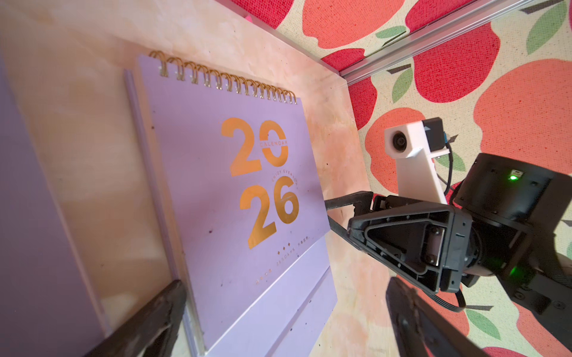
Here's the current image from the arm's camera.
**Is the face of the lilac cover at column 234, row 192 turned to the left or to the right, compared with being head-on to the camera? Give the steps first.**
Normal (right, down, forward): x=0.77, y=-0.16, z=-0.61
Result: Right

